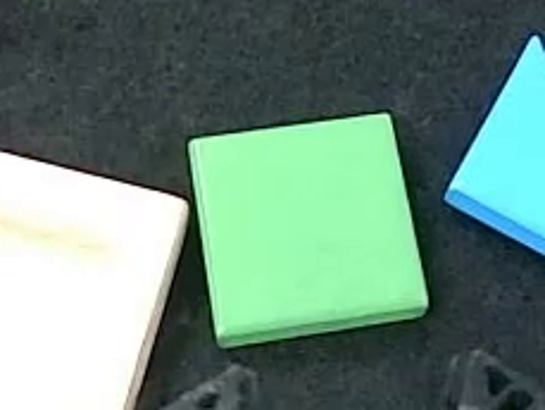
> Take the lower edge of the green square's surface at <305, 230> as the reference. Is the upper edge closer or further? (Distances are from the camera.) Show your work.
Normal (right, down, forward): (-0.01, -0.35, -0.94)
Result: Further.
